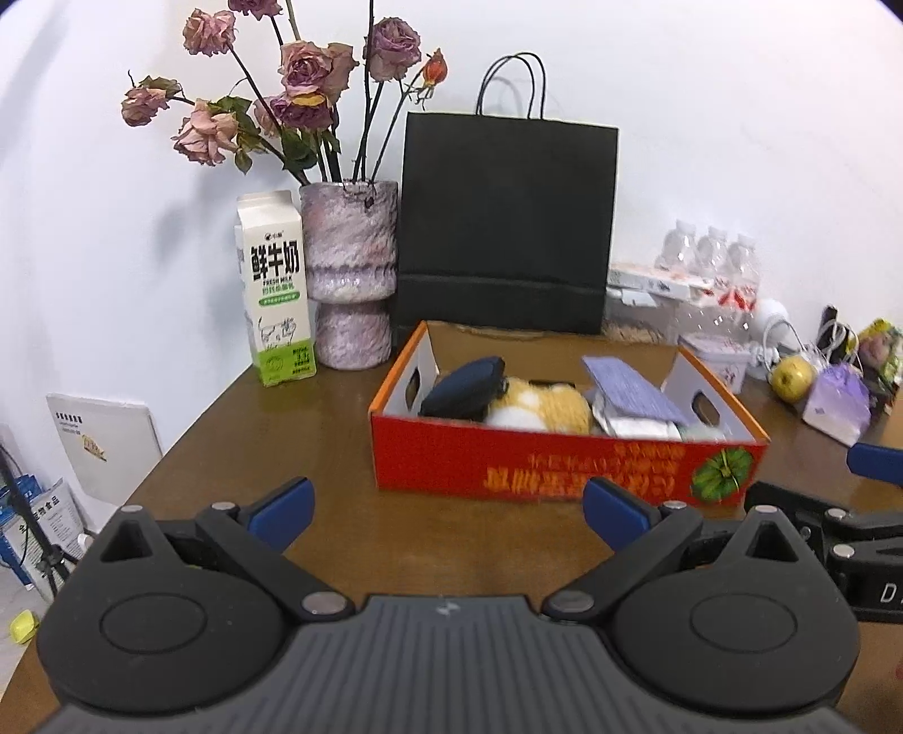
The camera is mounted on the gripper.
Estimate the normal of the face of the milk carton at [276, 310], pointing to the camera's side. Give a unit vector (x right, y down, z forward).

(0.58, 0.33, -0.75)

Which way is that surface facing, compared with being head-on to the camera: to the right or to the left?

Right.

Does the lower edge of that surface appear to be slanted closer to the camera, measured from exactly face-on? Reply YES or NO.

NO

